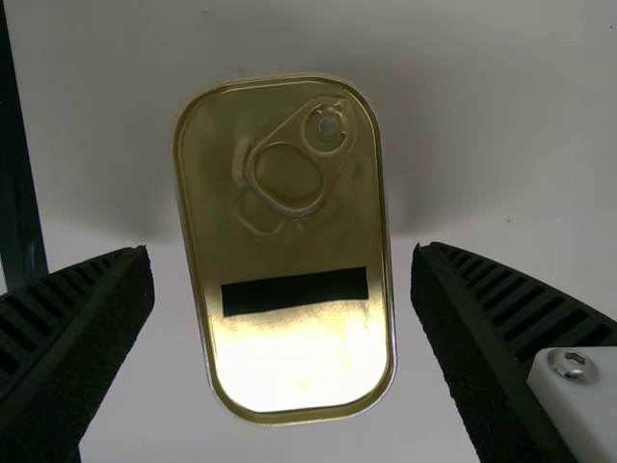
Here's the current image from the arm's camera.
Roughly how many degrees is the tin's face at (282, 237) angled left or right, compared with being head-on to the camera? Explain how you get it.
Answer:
Normal (right, down, forward): x=0.00, y=0.21, z=-0.98
Result: Left by 4°
